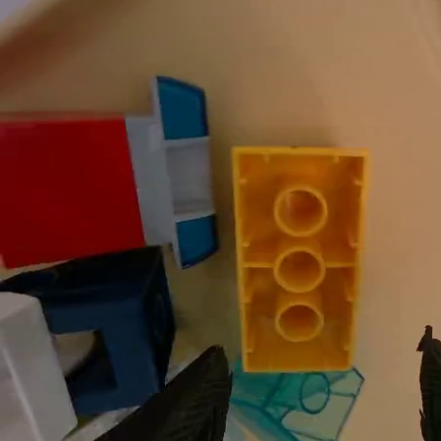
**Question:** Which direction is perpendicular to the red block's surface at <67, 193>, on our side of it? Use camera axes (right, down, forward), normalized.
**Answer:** [0.14, 0.26, -0.96]

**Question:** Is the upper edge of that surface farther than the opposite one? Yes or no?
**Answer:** no

